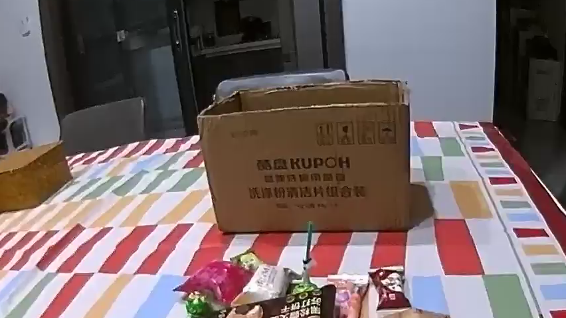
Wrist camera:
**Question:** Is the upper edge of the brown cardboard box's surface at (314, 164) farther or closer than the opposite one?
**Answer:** closer

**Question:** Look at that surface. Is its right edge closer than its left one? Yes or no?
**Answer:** yes

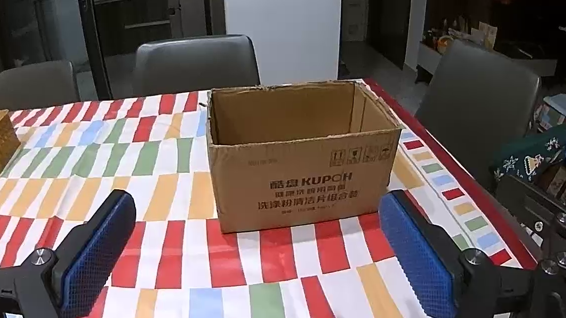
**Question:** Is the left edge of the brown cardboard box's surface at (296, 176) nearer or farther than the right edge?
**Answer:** nearer

